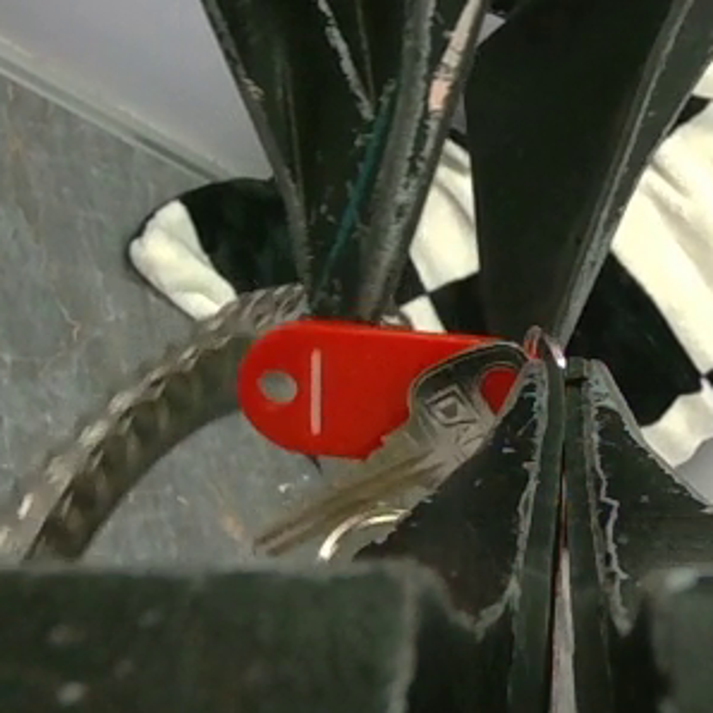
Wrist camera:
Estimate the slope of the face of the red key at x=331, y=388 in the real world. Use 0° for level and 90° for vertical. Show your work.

Normal (right, down, forward): x=-0.25, y=0.26, z=-0.93
Up: x=0.71, y=-0.42, z=-0.56
Result: 76°.

